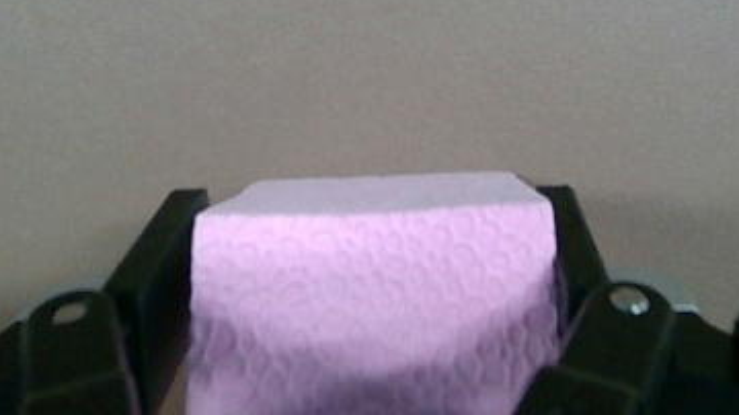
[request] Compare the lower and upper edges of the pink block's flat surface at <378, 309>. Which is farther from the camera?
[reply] Lower
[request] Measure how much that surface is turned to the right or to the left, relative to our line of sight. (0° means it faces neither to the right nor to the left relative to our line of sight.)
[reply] 2 degrees left
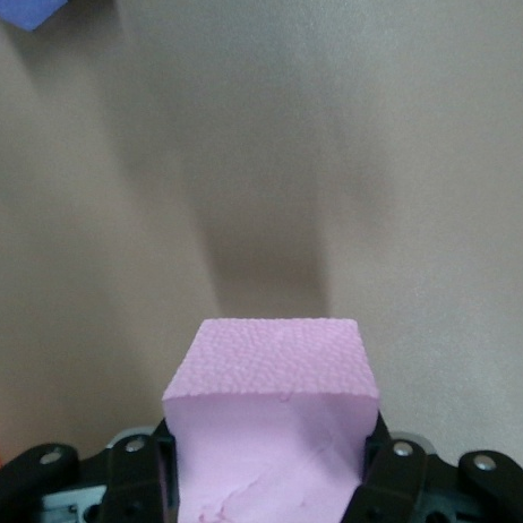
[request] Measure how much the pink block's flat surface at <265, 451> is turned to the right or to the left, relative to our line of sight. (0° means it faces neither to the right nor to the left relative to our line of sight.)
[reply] 4 degrees left
